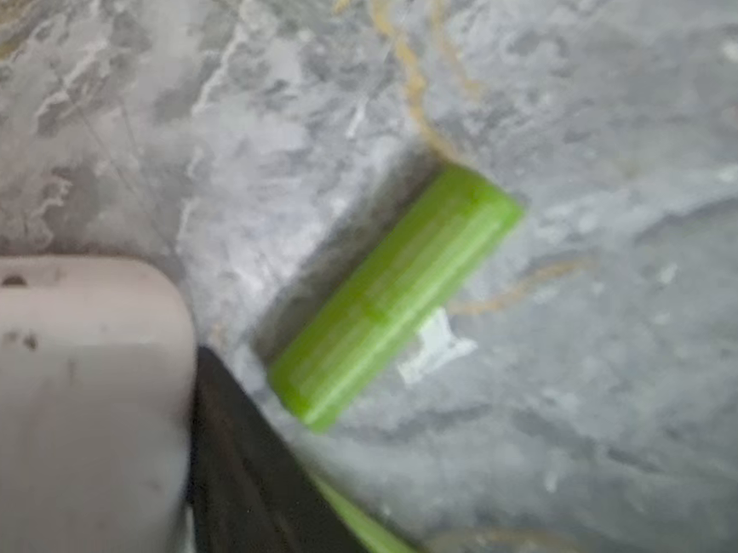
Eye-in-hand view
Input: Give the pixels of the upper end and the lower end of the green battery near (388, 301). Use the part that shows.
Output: (491, 182) and (289, 413)
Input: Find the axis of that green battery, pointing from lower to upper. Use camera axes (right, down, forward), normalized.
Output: (0.64, -0.76, -0.07)
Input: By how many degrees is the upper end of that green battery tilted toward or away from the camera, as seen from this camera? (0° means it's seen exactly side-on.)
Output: Toward the camera by 5°.
